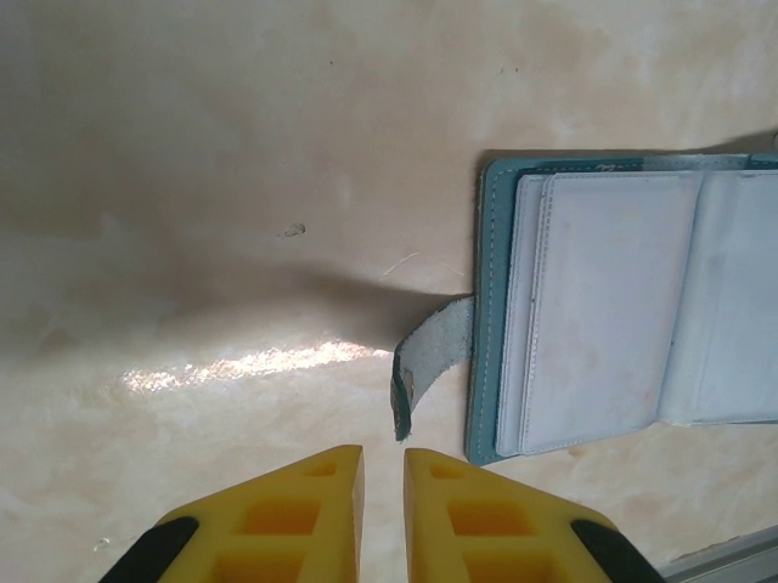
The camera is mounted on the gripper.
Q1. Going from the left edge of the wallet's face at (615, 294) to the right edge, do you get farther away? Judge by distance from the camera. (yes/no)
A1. Yes

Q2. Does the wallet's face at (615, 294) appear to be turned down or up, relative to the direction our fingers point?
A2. Up

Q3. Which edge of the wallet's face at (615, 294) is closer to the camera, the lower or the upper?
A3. The upper edge

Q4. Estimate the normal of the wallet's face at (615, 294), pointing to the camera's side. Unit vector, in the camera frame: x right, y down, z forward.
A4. (0.30, 0.28, -0.91)

